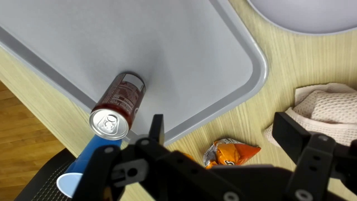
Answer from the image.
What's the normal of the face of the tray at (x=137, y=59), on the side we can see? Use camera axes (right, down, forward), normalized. [-0.08, 0.57, -0.82]
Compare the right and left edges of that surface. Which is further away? the left edge
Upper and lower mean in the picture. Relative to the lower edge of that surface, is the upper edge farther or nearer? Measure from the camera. nearer
